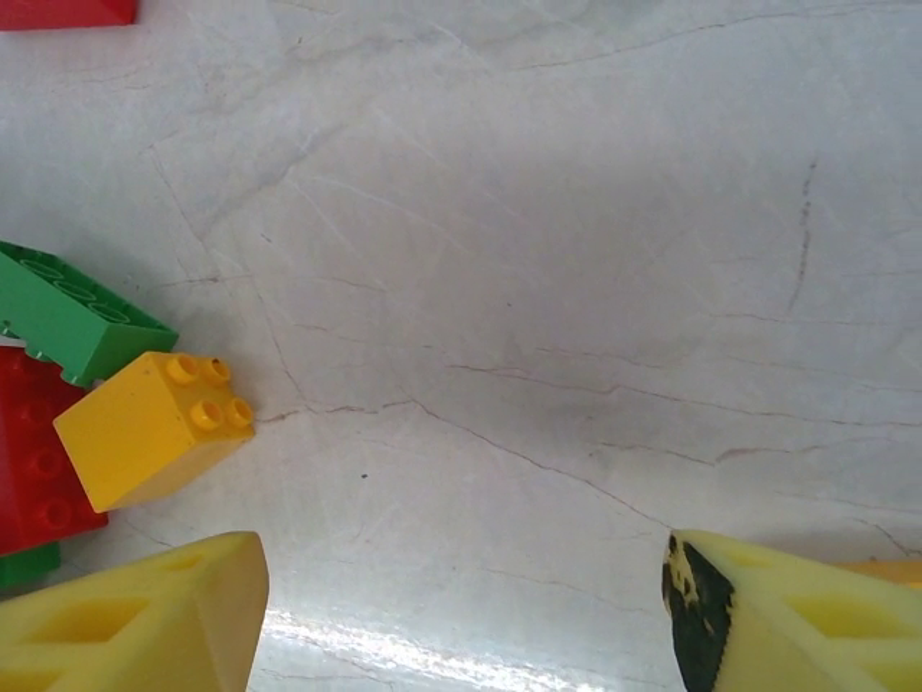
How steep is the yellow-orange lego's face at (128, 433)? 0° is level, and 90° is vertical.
0°
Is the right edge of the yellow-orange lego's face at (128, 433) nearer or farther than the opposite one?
nearer
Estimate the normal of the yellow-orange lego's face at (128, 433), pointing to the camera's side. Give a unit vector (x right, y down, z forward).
(-0.19, -0.09, -0.98)
